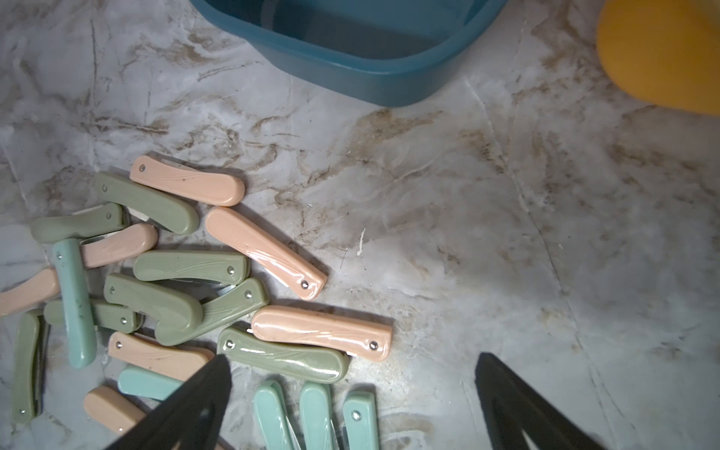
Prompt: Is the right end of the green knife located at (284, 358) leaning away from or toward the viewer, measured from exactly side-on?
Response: toward

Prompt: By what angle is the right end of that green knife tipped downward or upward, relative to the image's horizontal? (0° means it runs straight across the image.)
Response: 13° down

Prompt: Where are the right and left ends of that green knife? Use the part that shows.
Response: (348, 372) and (216, 343)

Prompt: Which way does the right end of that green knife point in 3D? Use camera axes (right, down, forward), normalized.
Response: x=0.98, y=0.08, z=-0.20

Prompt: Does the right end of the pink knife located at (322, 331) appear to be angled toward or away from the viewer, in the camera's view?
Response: toward

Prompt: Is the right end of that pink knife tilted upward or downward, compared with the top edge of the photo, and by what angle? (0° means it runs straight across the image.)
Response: 11° down

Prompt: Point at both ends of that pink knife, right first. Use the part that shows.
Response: (391, 344) and (252, 317)

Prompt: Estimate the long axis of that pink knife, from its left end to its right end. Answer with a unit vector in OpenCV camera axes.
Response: x=0.98, y=0.10, z=-0.15

